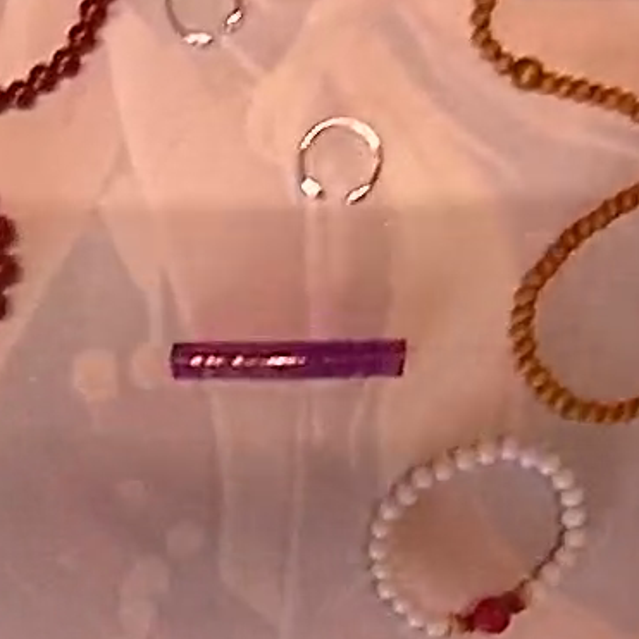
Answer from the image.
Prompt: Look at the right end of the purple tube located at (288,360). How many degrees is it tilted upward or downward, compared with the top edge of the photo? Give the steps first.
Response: Ends: right (406,358); left (171,359)
Result: 0 deg

